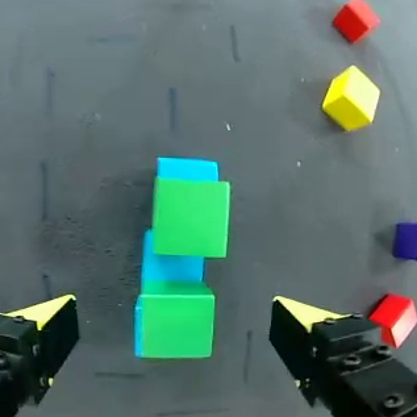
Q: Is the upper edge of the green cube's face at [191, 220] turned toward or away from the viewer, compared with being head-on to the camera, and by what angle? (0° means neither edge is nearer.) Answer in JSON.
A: {"direction": "none", "degrees": 0}
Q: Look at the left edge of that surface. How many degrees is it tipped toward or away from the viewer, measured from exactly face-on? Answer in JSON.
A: {"direction": "toward", "degrees": 7}
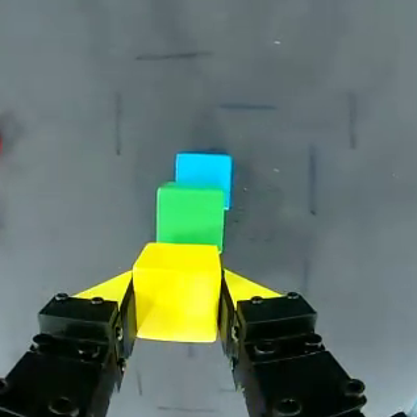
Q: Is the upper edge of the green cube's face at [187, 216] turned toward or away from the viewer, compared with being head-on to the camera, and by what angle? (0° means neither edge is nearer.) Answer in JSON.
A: {"direction": "toward", "degrees": 11}
